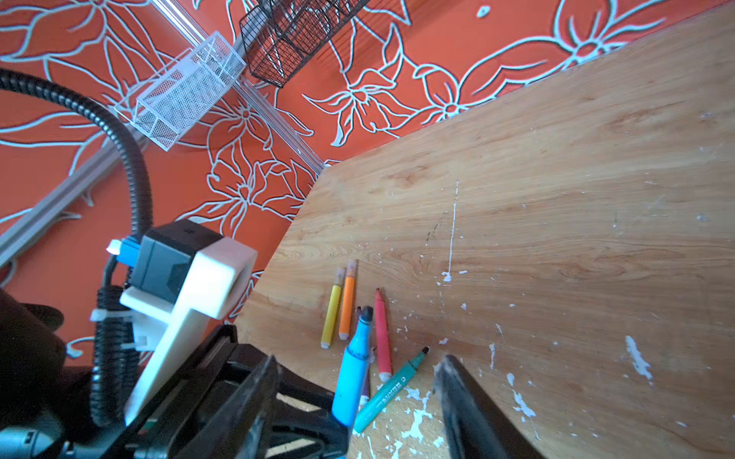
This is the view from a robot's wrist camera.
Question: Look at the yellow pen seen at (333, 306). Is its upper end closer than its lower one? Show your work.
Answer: Ends: upper (341, 267); lower (324, 348)
Axis, lower to upper (right, down, forward): x=0.11, y=-0.68, z=0.72
Result: No.

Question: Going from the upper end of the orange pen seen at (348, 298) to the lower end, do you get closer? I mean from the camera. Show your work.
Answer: Ends: lower (343, 339); upper (352, 259)
Axis, upper to lower (right, down, forward): x=-0.05, y=0.69, z=-0.72
Result: Yes.

